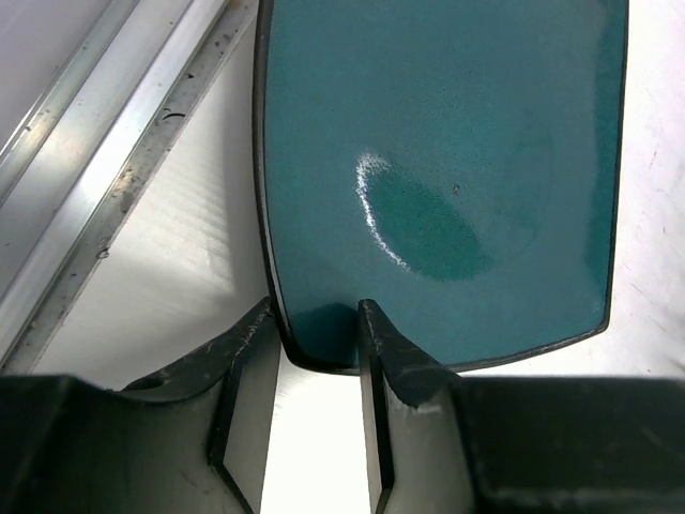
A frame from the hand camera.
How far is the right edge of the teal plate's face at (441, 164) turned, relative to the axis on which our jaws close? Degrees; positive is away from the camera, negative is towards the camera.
24

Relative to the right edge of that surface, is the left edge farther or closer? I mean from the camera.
Closer.

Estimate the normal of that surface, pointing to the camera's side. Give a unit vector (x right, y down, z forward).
[0.42, 0.04, -0.91]

